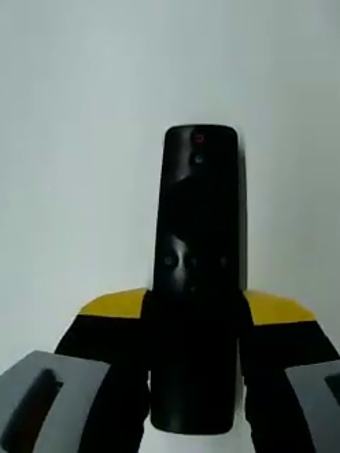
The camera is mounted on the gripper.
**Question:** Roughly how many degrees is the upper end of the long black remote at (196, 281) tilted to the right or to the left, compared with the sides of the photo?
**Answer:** 3 degrees to the right

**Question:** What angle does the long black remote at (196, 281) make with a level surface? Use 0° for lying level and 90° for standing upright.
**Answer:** 4 degrees

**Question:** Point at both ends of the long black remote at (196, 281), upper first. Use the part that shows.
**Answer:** (205, 124) and (187, 433)

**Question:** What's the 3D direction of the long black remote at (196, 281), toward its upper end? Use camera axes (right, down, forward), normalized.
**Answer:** [0.09, -0.97, 0.24]

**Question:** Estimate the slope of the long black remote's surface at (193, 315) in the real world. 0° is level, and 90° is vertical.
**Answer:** 5 degrees

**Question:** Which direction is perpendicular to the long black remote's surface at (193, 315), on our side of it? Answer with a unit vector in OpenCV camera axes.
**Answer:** [-0.11, -0.27, -0.96]

